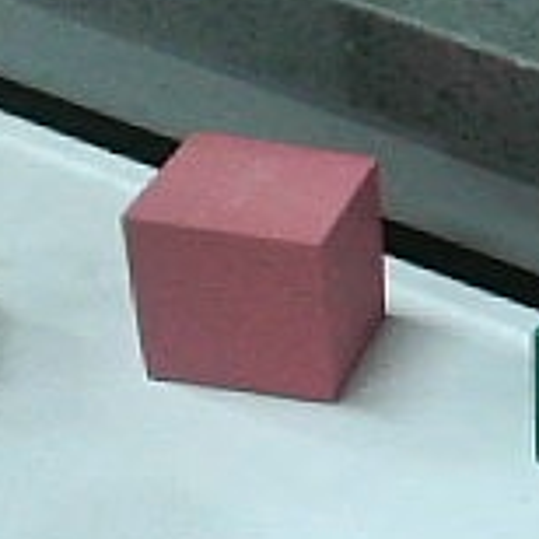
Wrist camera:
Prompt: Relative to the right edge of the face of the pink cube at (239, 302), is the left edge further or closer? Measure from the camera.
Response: Further

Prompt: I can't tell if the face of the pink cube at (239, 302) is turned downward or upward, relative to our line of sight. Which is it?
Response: Downward

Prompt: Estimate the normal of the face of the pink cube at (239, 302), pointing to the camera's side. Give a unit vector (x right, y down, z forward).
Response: [-0.33, 0.48, -0.81]

